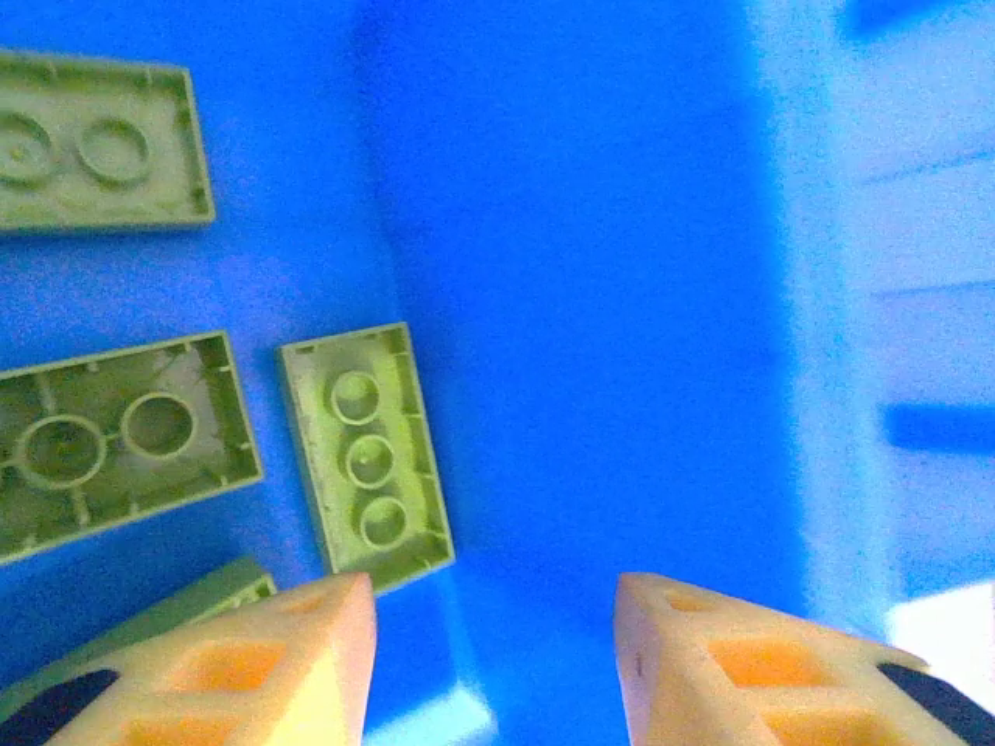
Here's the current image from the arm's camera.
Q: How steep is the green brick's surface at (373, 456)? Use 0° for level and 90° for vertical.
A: 1 degree
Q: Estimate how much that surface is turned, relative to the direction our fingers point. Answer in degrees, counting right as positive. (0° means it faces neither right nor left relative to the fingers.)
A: 35
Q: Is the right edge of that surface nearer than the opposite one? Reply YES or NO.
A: NO
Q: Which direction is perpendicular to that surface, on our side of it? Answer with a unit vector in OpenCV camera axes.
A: [0.55, 0.00, -0.84]
